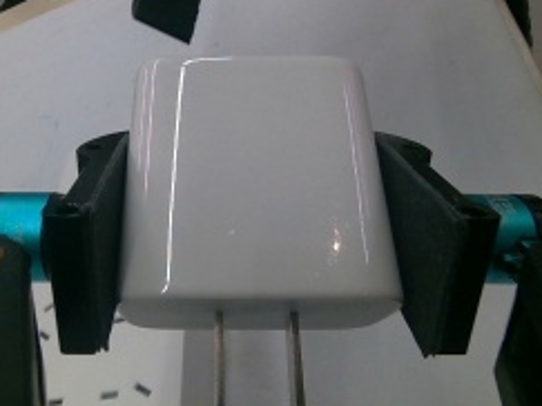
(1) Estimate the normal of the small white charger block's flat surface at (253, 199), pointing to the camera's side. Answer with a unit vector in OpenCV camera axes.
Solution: [0.10, -0.41, -0.91]
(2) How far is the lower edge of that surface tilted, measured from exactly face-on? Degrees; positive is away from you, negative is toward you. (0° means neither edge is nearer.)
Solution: -25
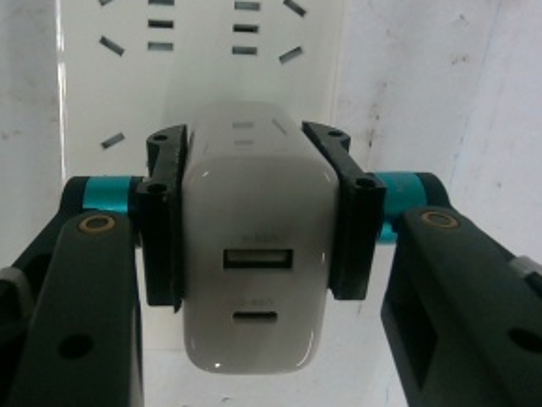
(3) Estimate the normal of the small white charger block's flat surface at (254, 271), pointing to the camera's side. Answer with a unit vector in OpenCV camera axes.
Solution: [0.15, 0.36, -0.92]
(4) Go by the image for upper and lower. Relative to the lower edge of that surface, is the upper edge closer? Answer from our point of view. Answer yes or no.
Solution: Yes
